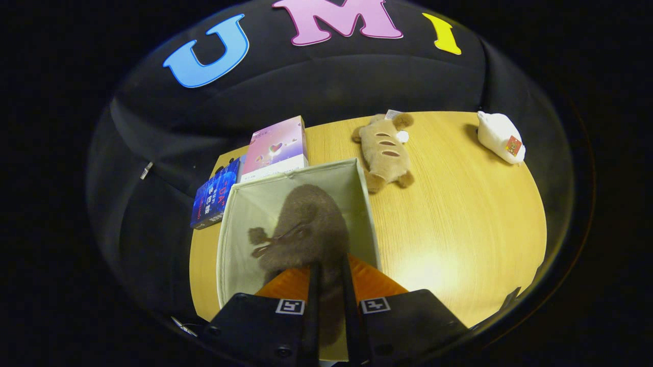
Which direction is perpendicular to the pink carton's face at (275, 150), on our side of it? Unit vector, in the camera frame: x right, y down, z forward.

(-0.31, -0.48, -0.82)

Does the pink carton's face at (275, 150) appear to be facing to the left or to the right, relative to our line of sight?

To the left.

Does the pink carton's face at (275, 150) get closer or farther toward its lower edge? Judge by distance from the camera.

Closer.

